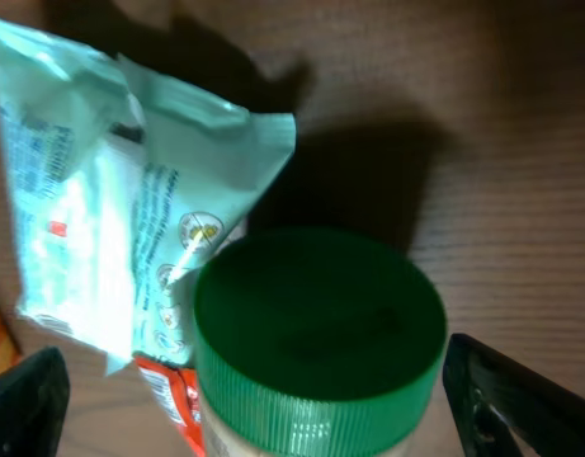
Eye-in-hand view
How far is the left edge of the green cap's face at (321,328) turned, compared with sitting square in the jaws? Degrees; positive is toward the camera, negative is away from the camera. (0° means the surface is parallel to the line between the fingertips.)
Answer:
-1
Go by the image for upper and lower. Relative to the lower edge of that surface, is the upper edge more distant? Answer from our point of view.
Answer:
yes
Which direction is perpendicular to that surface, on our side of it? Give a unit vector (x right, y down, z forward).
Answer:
[0.06, -0.75, -0.66]
